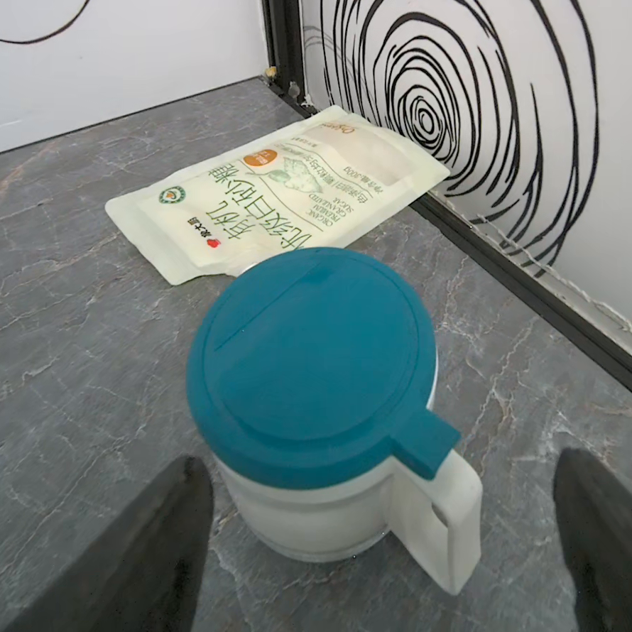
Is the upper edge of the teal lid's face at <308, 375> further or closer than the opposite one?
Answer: Further.
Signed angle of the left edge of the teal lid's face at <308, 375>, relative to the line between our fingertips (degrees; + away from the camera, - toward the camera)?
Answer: 0
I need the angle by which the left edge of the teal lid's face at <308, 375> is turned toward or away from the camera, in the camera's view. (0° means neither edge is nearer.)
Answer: Away by 7°.
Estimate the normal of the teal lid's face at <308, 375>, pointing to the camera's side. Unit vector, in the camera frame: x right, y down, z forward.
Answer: x=-0.10, y=-0.57, z=-0.81
